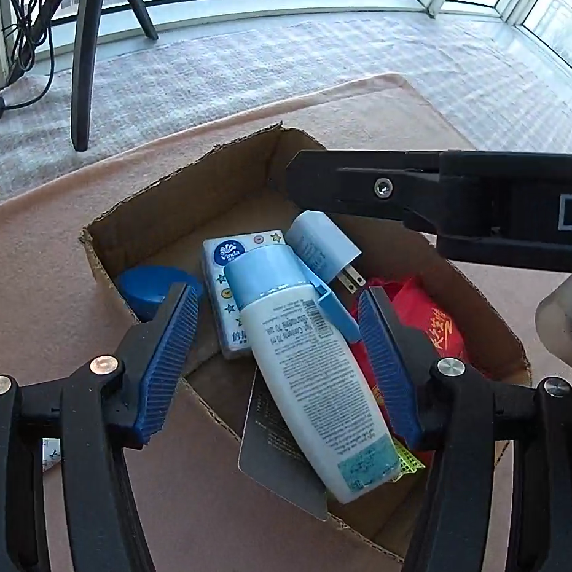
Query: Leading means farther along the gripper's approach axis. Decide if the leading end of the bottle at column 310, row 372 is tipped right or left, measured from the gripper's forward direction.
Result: Left.
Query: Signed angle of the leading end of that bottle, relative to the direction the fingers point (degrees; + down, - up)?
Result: -38
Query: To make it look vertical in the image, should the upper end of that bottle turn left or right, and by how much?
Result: Turn it right by 26 degrees.
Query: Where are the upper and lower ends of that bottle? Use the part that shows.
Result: column 252, row 249 and column 370, row 491
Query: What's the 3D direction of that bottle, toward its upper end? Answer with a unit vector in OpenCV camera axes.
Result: [-0.41, -0.85, 0.33]
